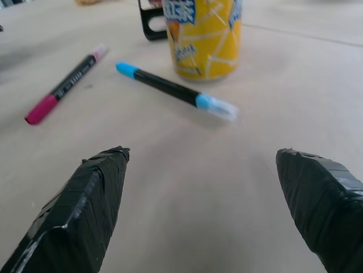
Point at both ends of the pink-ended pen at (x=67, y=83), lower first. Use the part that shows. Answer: (x=28, y=123) and (x=105, y=45)
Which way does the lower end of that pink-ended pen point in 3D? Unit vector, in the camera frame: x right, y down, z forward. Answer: [-0.23, 0.72, -0.66]
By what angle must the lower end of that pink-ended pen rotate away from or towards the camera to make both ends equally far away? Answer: Turn it away from the camera by 40°
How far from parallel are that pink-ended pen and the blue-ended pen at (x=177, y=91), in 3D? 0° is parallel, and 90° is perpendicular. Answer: 61°
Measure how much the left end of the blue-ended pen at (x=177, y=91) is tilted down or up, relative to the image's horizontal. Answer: Up by 23°
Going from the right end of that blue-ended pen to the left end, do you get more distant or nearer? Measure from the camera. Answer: More distant
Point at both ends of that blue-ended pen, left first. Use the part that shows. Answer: (x=116, y=64) and (x=236, y=116)
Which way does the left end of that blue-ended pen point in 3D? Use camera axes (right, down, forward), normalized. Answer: [-0.74, -0.42, 0.53]
